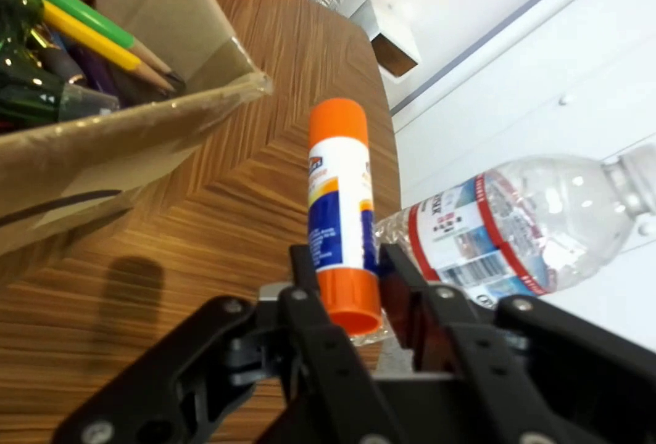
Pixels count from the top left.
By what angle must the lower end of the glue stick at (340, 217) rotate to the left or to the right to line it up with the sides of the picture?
turn it to the left by 2°
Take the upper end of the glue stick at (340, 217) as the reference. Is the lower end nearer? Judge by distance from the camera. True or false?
true
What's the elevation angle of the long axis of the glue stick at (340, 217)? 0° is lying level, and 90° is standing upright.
3°
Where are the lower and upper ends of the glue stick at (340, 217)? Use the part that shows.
(345, 335) and (336, 98)
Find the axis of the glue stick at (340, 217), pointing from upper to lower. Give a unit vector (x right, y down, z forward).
(0.02, 0.84, -0.54)
